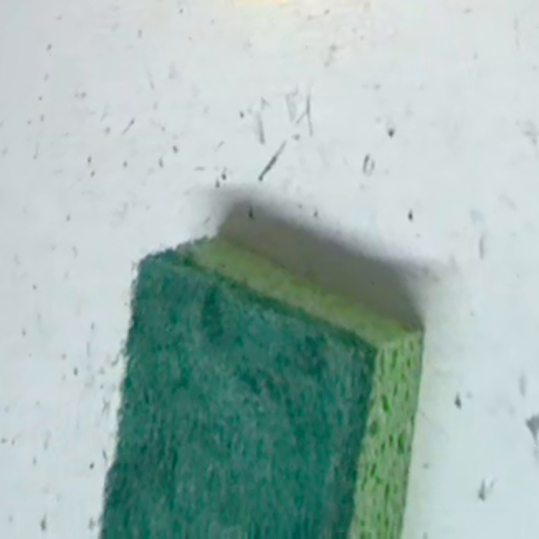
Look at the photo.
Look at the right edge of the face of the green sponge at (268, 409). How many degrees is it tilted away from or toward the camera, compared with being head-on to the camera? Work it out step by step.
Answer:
Normal (right, down, forward): x=-0.70, y=0.11, z=-0.71
Result: toward by 45 degrees
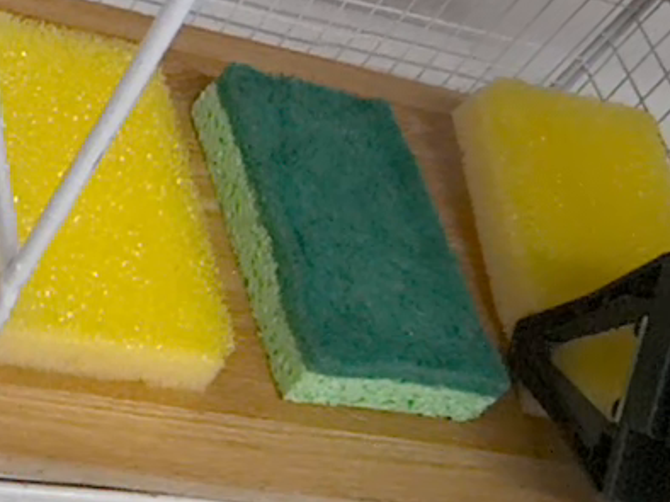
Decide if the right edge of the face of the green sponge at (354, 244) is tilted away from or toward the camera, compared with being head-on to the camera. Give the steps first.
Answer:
Normal (right, down, forward): x=0.53, y=-0.62, z=-0.57
Result: away
